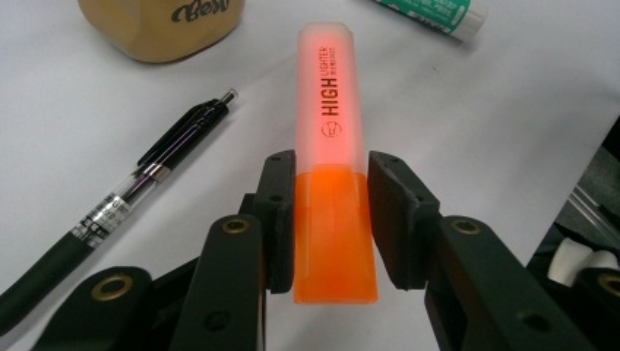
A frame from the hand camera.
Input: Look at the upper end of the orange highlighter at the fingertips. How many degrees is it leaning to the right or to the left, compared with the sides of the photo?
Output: to the left by 3°
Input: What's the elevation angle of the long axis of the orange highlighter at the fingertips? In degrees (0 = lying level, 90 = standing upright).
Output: 7°
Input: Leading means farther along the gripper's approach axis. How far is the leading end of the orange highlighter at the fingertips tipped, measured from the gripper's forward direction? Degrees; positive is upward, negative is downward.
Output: 43
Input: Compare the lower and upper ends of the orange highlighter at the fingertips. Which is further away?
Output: the upper end
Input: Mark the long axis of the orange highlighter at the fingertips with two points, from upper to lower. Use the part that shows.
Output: (323, 23) and (336, 303)
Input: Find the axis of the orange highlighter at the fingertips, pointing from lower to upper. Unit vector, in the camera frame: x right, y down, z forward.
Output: x=-0.01, y=-0.87, z=0.48
